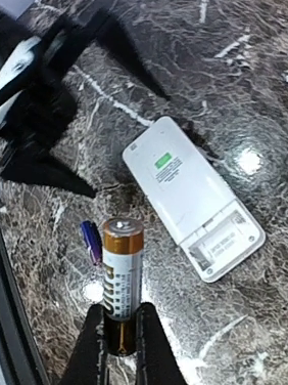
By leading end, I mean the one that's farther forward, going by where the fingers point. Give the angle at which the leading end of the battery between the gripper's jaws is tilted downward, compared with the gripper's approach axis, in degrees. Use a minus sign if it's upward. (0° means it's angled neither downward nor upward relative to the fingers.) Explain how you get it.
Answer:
Ends: upper (124,218); lower (118,354)
Axis, lower to upper (right, down, forward): (0.05, -0.95, -0.31)
Fingers: (-0.05, -0.56, 0.83)
Result: -74
